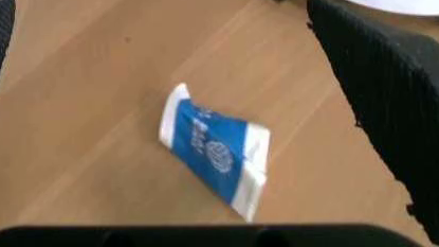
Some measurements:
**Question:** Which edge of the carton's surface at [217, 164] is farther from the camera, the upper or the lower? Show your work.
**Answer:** Normal (right, down, forward): [-0.37, 0.55, -0.75]
Result: lower

